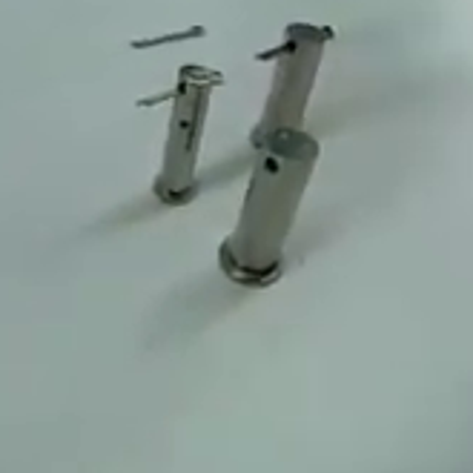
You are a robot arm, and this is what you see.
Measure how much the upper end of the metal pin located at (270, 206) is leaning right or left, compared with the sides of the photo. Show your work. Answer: Ends: upper (297, 130); lower (242, 282)
Result: 20° right
